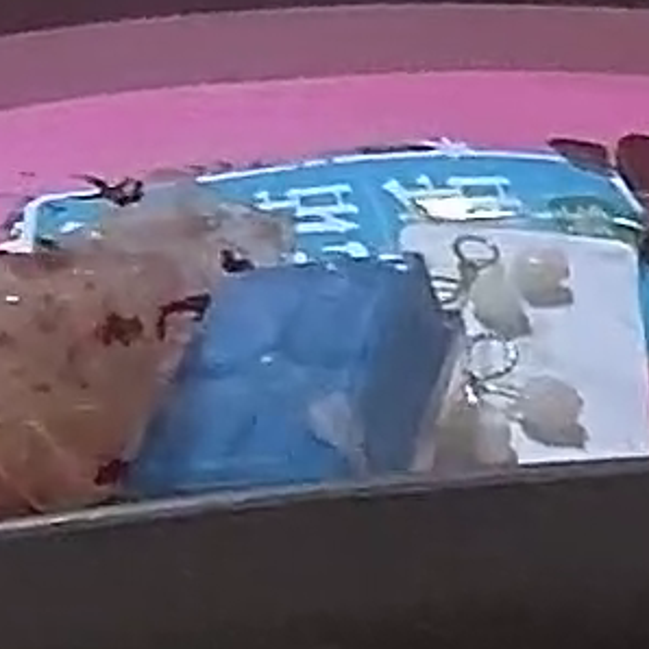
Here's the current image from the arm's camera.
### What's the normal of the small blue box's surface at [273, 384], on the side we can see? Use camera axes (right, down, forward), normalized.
x=-0.16, y=-0.77, z=-0.62

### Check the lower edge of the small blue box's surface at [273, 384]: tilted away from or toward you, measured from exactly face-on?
toward

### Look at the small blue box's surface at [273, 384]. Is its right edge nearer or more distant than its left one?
nearer

